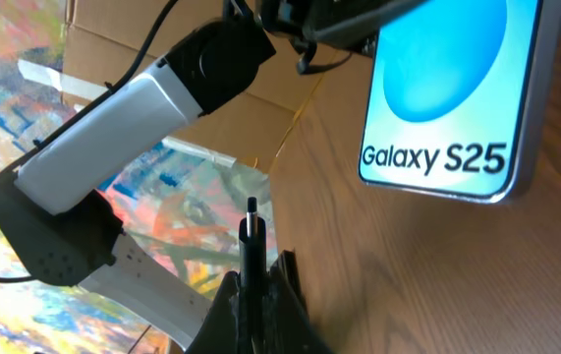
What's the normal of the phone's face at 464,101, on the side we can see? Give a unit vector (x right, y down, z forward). [-0.92, -0.13, -0.38]
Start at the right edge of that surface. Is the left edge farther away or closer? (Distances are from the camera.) farther away
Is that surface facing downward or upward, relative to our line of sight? up
